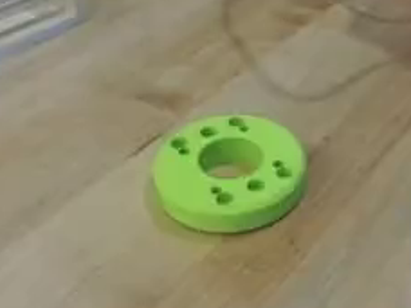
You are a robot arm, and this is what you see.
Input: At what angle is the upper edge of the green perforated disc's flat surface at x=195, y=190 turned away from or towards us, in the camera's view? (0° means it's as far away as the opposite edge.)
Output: 46 deg away
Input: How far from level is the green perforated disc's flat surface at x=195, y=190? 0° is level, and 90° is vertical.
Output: 0 deg
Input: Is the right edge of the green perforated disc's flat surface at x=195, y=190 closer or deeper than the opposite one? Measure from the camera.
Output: Closer
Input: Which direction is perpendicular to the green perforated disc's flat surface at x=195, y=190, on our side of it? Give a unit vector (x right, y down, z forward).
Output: x=-0.09, y=-0.75, z=-0.66
